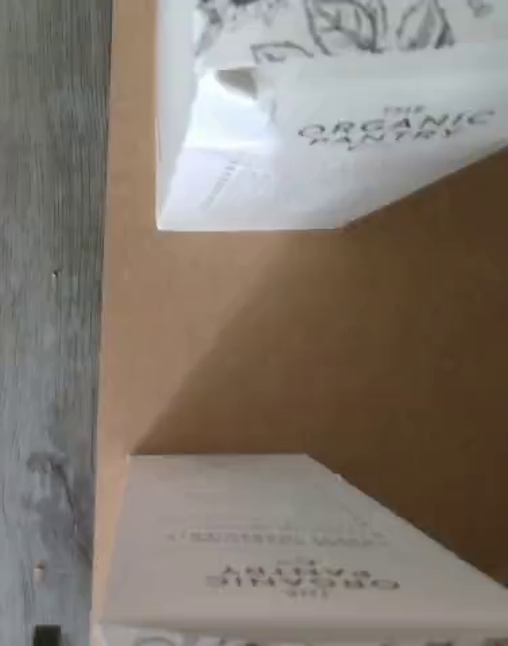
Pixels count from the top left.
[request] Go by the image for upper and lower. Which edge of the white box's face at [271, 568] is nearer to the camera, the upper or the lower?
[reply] Lower
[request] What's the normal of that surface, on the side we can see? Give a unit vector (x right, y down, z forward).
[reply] [-0.03, -1.00, 0.03]
